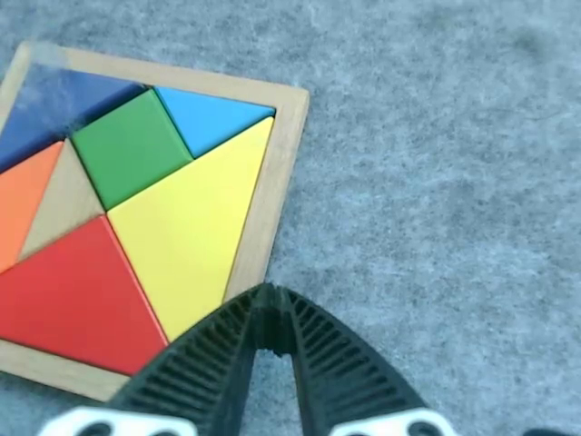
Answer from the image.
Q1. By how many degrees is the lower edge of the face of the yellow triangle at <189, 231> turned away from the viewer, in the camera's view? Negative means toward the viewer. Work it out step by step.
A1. Normal (right, down, forward): x=-0.05, y=-0.22, z=-0.97
Result: -11

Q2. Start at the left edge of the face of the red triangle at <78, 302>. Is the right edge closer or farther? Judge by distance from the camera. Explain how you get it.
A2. Normal (right, down, forward): x=-0.08, y=-0.19, z=-0.98
Result: Closer

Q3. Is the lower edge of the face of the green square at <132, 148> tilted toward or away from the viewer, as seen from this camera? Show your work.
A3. Normal (right, down, forward): x=-0.08, y=-0.24, z=-0.97
Result: Toward

